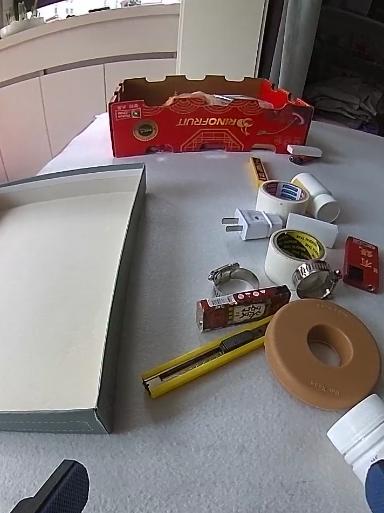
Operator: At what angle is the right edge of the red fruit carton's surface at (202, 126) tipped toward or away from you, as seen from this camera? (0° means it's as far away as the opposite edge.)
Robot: 8° away from me
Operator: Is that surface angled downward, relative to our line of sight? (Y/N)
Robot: Y
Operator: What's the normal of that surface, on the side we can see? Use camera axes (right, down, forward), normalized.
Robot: (0.13, 0.65, -0.75)
